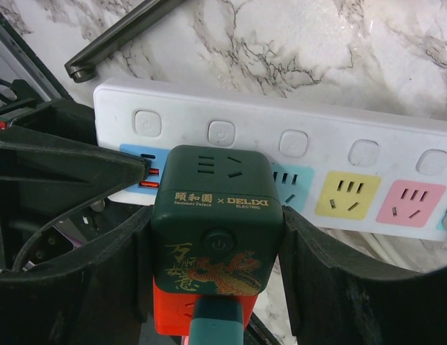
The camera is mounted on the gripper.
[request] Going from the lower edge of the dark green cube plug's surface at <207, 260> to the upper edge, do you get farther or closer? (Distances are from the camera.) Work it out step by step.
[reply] Normal (right, down, forward): (0.02, 0.50, -0.87)
Result: Closer.
